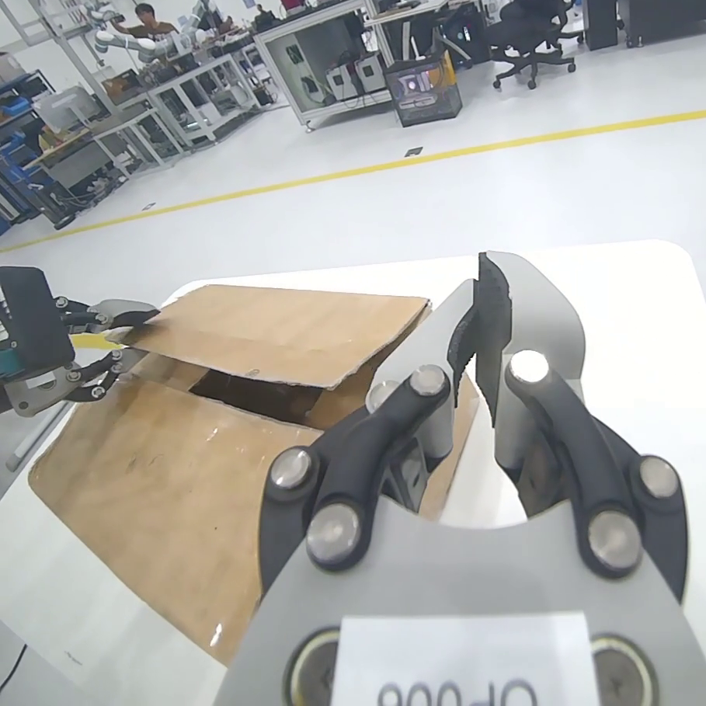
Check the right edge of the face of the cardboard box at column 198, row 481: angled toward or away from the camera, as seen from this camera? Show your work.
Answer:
Normal (right, down, forward): (-0.50, -0.56, -0.66)
Result: toward
